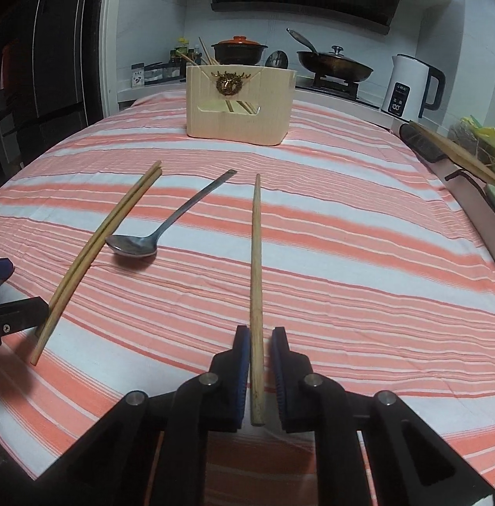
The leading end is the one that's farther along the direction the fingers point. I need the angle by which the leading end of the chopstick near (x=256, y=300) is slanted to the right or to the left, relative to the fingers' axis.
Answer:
Left by 1°.
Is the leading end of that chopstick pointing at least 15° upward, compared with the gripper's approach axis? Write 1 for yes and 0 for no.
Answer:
1
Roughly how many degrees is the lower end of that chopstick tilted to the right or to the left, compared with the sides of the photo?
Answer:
0°.
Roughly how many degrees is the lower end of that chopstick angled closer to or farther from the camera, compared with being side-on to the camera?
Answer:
Closer by 48°.
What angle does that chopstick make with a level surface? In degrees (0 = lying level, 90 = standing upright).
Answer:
1°.
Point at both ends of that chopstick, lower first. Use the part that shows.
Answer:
(x=257, y=425) and (x=256, y=173)
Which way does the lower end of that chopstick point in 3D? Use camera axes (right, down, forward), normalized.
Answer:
x=-0.02, y=0.70, z=-0.72
